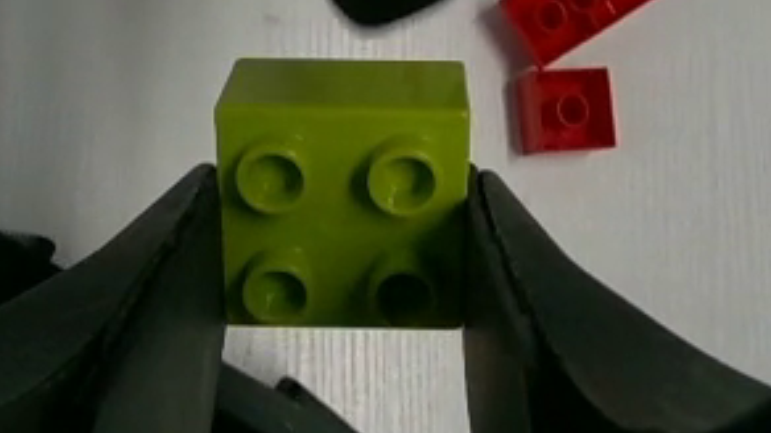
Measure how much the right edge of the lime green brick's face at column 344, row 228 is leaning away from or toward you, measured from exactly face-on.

4° toward me.

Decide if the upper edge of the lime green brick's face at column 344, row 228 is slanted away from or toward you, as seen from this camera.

Toward me.

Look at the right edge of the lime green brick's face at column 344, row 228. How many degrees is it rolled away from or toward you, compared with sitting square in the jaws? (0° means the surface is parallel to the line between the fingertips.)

1° toward me.

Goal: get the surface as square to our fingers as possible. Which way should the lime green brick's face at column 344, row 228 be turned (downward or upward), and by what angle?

Turn it 35° downward.

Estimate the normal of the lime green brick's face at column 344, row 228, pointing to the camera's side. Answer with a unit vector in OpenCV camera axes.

x=-0.03, y=0.41, z=-0.91

